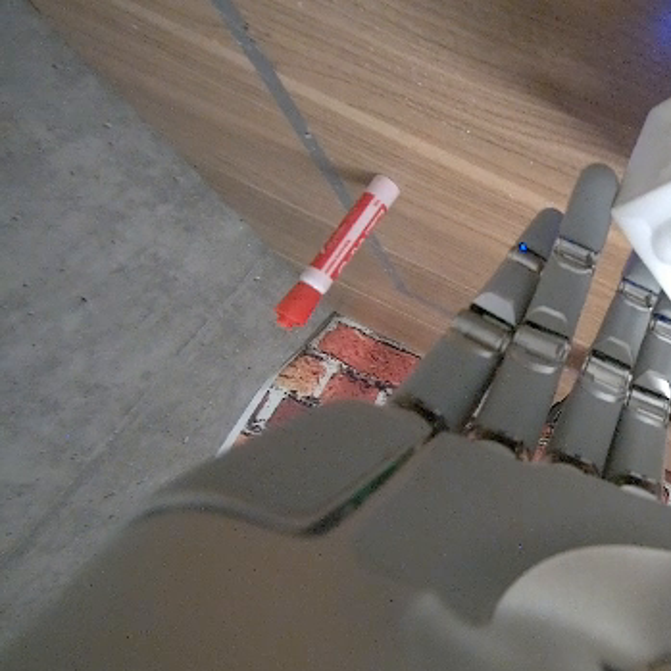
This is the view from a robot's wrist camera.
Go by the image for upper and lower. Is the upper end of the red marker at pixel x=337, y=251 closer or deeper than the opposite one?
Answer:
Deeper.
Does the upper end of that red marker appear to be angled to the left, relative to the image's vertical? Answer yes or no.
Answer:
No.
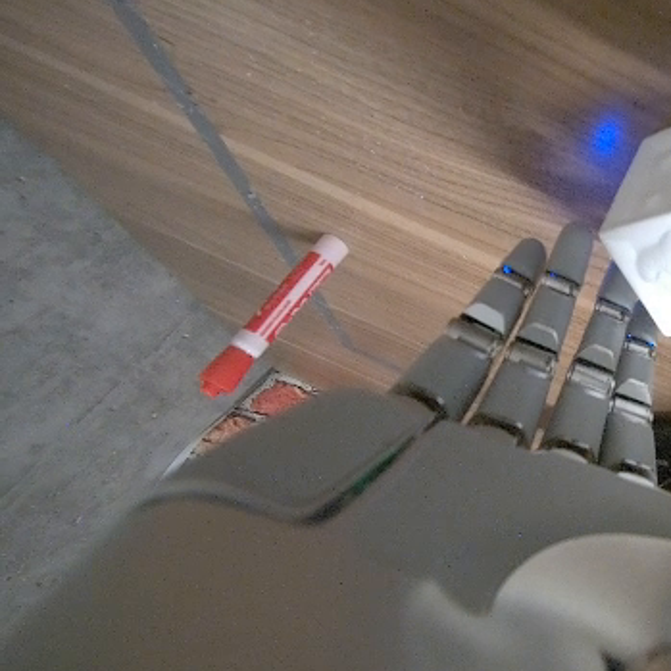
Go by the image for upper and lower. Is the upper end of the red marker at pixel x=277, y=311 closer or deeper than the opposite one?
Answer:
Deeper.
